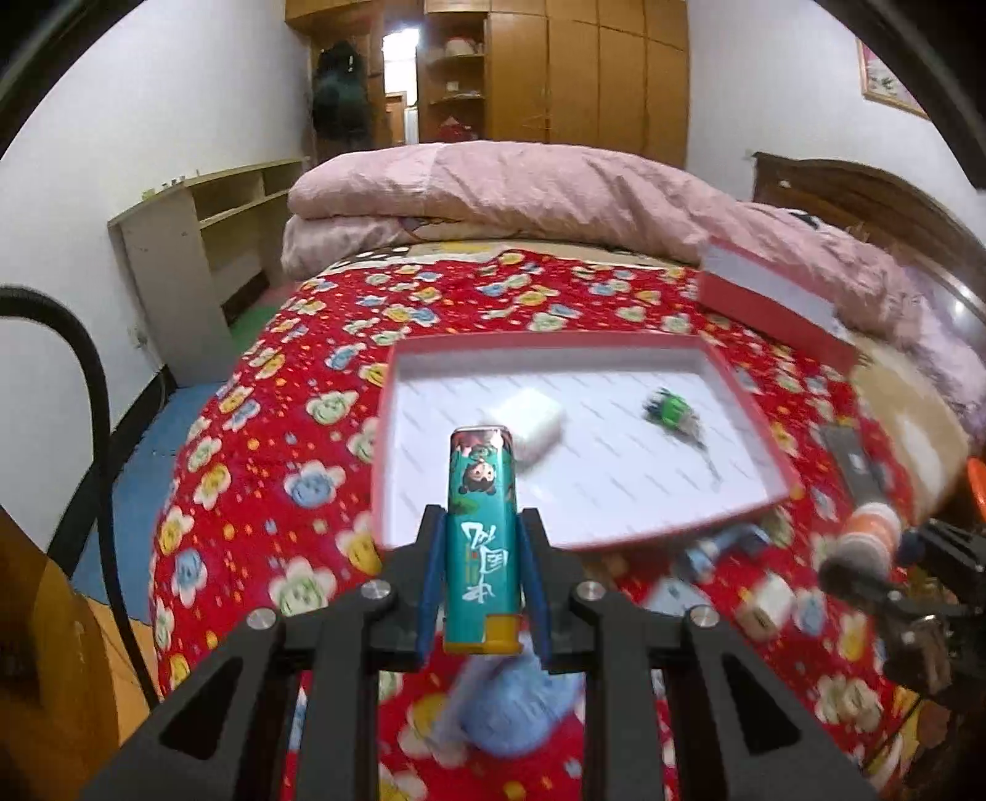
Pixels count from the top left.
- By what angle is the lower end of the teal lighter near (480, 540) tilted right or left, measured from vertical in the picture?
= 0 degrees
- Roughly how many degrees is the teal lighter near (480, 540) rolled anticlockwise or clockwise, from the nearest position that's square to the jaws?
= 0 degrees
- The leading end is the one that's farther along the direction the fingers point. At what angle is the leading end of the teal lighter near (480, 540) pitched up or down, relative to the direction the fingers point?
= Up by 51 degrees
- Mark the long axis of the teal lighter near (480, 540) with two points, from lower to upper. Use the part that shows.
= (481, 654) and (480, 425)
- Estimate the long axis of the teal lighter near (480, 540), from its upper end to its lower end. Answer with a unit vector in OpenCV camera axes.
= [0.02, 0.89, -0.46]
